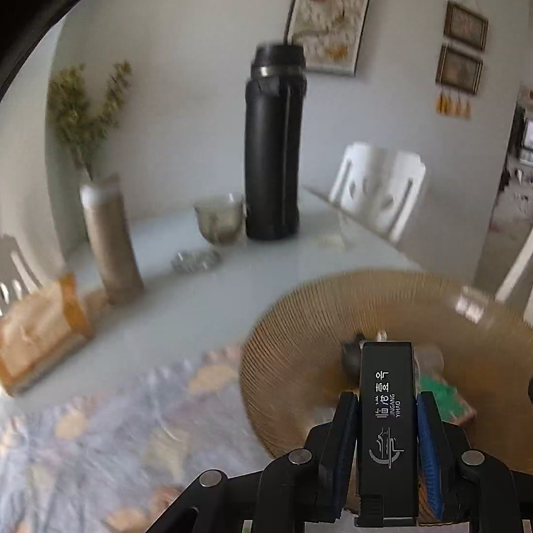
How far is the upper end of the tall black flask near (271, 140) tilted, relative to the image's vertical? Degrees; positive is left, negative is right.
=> -4
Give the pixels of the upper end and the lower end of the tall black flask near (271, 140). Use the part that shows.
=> (282, 43) and (270, 240)
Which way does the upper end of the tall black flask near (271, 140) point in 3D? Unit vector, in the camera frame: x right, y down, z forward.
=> (-0.07, -0.89, -0.45)
